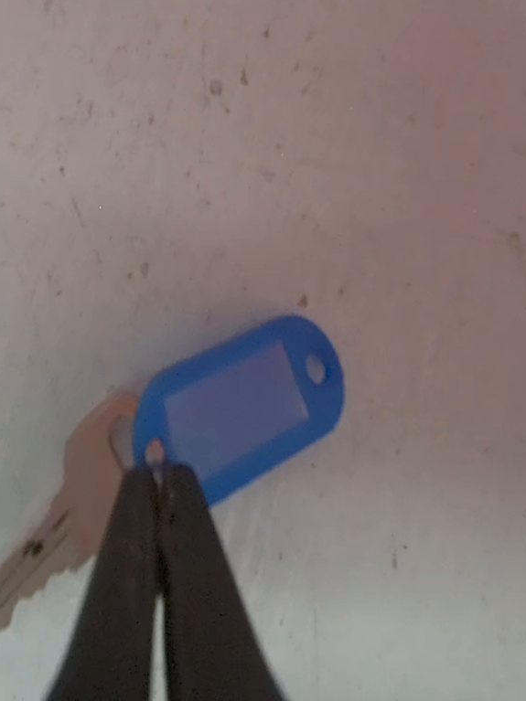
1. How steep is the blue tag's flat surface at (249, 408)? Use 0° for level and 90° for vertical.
13 degrees
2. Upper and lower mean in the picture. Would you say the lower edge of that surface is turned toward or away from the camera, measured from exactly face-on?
Away
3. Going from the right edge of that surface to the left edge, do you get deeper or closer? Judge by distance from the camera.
Closer
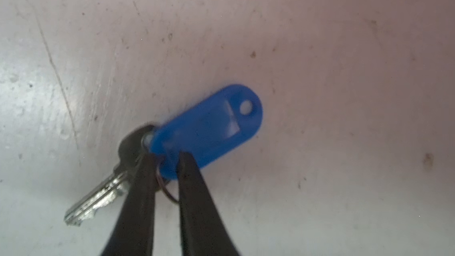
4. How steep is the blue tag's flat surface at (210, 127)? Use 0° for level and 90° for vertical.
8 degrees
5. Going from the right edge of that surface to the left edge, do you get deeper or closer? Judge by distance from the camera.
Closer
